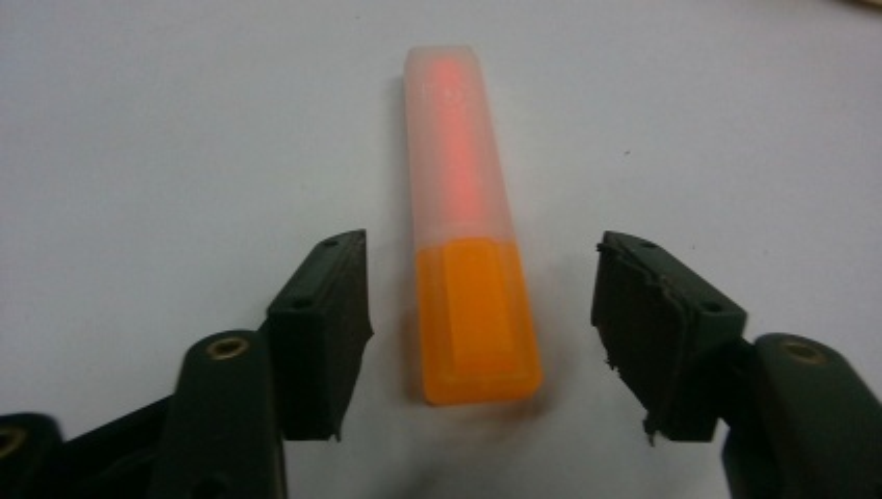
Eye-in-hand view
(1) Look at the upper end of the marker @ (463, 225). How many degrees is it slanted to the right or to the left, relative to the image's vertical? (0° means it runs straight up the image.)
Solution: 6° left.
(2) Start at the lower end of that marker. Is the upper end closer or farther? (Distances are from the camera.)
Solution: Farther.
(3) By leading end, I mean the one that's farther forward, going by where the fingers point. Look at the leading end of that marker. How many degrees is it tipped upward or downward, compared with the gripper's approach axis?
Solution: 40° up.
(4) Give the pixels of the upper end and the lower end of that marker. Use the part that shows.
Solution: (442, 45) and (482, 400)
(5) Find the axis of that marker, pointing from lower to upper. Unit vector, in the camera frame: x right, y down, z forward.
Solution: x=-0.06, y=-0.84, z=0.53
